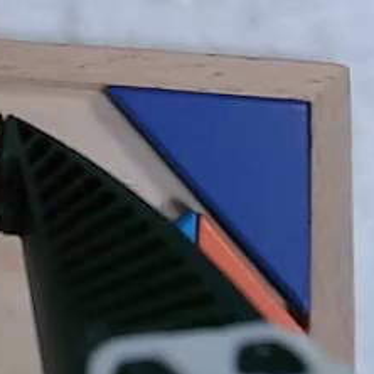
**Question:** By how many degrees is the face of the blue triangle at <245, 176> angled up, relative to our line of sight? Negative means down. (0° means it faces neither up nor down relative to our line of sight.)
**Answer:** 5

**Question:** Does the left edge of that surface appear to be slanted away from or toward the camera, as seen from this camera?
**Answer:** Toward

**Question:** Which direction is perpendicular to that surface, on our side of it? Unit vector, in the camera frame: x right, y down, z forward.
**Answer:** [0.12, -0.06, -0.99]

